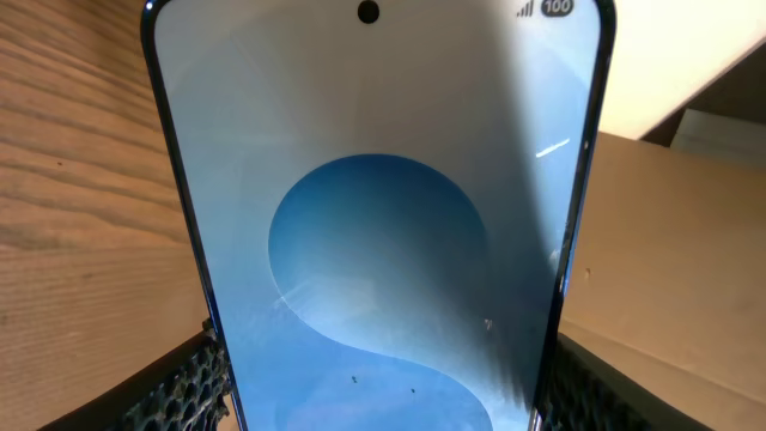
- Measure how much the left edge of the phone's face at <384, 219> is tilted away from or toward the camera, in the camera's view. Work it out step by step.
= Normal (right, down, forward): (-0.09, 0.35, -0.93)
Result: Away from the camera by 5°.
